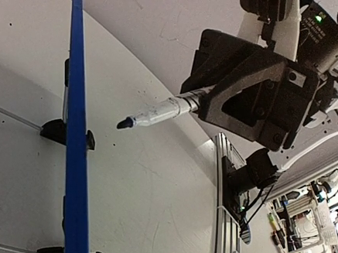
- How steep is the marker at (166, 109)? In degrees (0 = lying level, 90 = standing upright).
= 21°
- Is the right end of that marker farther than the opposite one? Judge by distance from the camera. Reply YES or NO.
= YES
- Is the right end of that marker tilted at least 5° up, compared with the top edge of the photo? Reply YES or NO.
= YES
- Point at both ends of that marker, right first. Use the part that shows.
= (214, 90) and (117, 129)
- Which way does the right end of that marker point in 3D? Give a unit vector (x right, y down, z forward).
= x=0.65, y=-0.31, z=0.70
